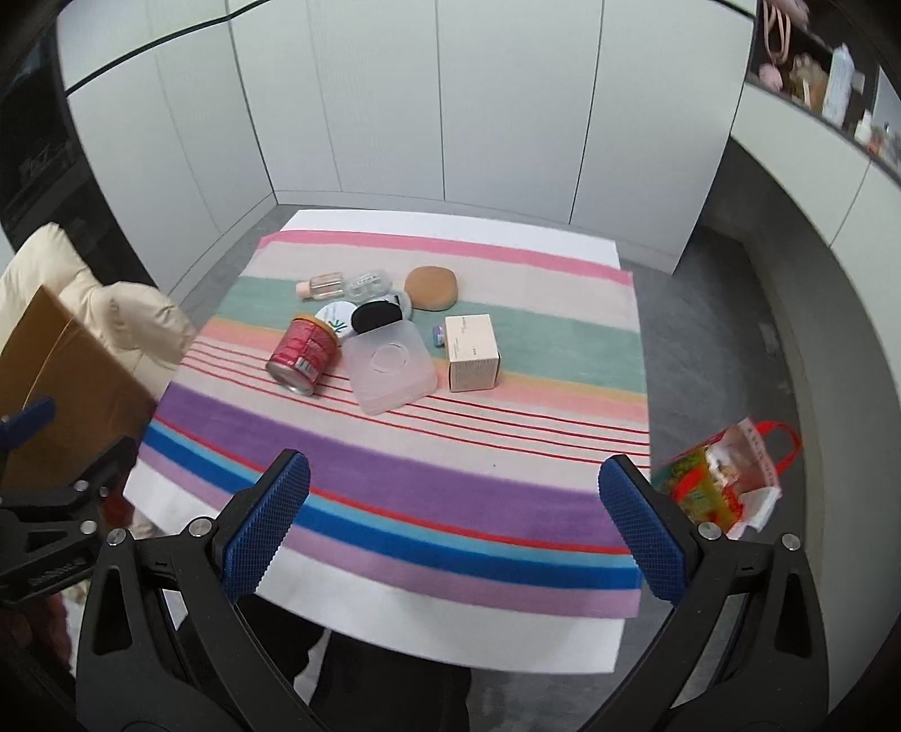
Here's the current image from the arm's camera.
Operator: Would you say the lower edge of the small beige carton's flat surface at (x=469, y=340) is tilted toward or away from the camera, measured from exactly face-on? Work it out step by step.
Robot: Normal (right, down, forward): [-0.02, -0.54, -0.84]
Result: toward
